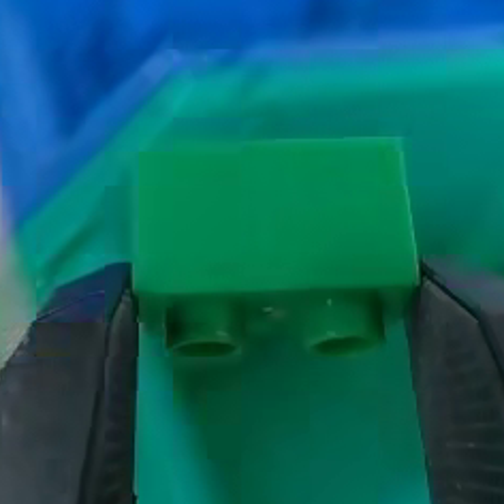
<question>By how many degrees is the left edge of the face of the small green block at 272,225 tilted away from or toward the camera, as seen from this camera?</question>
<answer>toward by 1 deg</answer>
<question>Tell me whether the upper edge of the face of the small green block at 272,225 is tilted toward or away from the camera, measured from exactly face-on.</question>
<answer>away</answer>
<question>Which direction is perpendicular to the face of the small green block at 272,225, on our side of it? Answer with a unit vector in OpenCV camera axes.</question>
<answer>x=0.00, y=-0.40, z=-0.92</answer>
